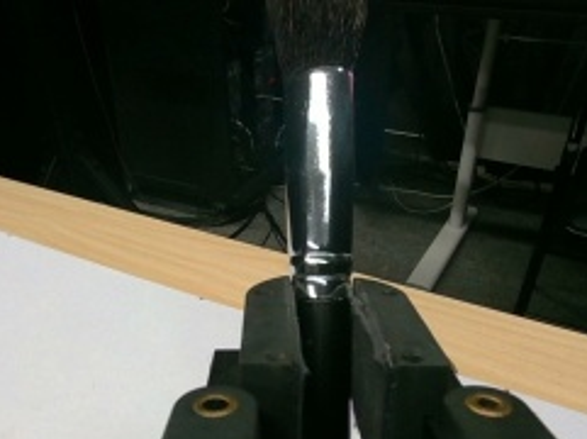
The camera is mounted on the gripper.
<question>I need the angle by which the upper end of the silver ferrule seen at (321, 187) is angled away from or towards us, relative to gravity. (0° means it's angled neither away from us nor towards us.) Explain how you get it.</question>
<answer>Ends: upper (321, 67); lower (321, 298)
Axis, lower to upper (right, down, forward): x=-0.01, y=-1.00, z=0.09
Up: x=0.02, y=-0.89, z=-0.46
Result: away from us by 32 degrees</answer>
